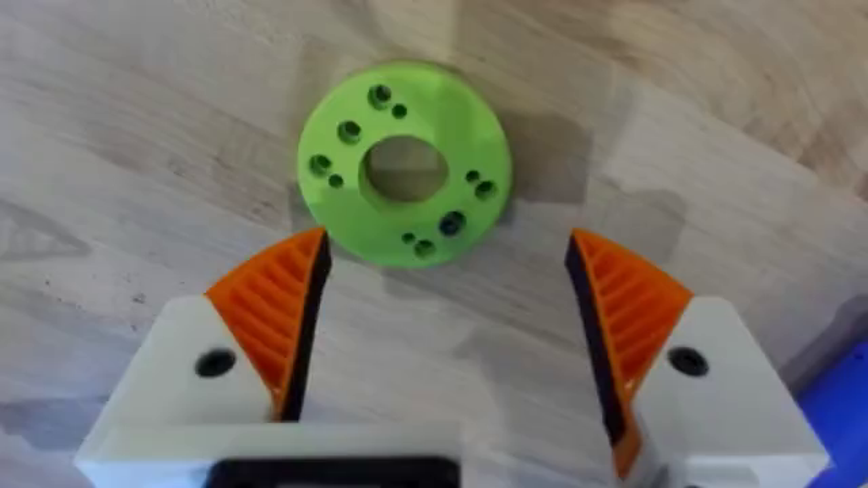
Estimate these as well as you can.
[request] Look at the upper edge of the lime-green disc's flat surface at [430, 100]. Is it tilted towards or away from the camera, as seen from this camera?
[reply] Towards the camera
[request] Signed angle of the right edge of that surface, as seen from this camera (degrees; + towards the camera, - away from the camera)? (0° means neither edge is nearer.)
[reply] 2
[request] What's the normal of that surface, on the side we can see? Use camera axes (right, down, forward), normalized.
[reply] [-0.02, 0.49, -0.87]
